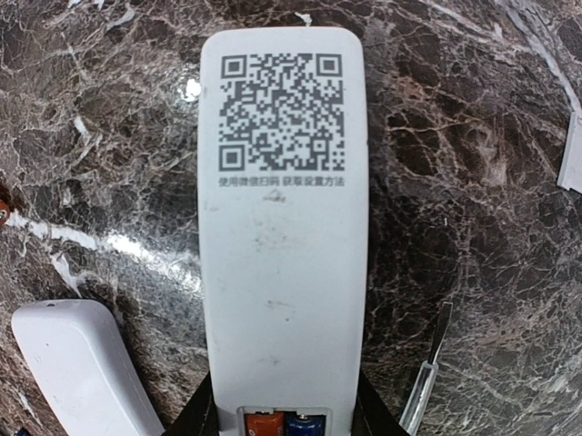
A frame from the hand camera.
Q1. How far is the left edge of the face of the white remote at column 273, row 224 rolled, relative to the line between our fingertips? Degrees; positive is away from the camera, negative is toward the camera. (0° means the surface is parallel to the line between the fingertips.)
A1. 2

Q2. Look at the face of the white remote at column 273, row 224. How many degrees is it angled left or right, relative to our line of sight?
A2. 4 degrees left

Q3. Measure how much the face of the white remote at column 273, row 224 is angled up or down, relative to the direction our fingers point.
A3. 19 degrees up

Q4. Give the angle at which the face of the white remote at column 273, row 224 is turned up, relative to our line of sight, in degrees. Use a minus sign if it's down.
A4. -8

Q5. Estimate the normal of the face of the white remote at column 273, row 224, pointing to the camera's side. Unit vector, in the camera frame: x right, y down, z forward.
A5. [-0.02, 0.11, -0.99]

